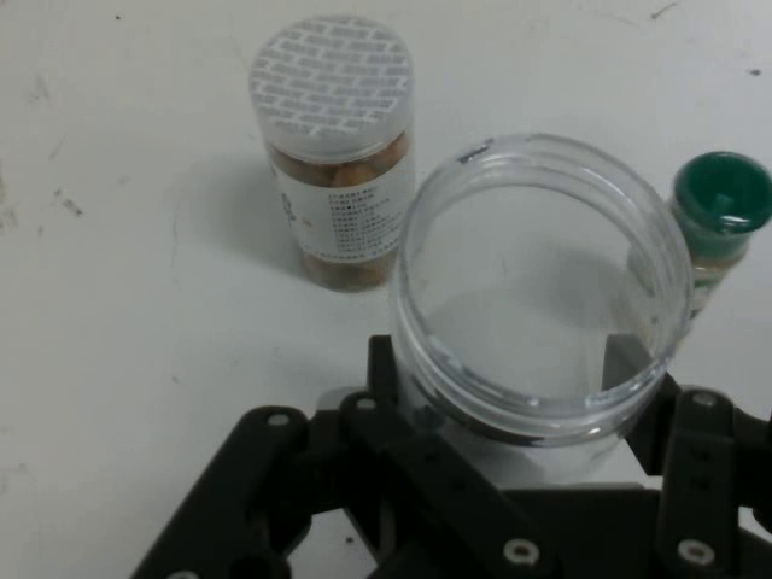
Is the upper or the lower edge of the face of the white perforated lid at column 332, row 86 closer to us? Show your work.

Normal (right, down, forward): x=-0.04, y=-0.45, z=-0.89
Result: Lower.

